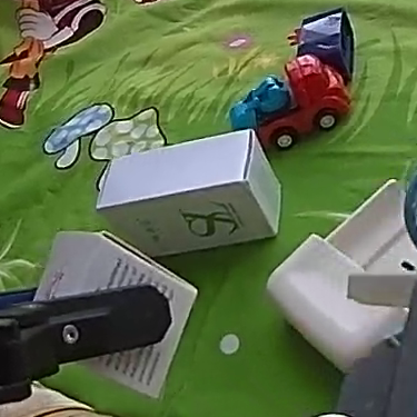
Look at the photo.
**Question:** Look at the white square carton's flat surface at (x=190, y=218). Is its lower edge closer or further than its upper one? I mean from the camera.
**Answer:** Further.

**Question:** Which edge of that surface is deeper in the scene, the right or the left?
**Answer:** The left edge.

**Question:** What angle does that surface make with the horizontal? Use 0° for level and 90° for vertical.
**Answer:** 89 degrees.

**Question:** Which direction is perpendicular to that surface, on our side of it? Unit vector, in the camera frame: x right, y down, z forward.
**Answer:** (-0.14, 0.74, -0.66)

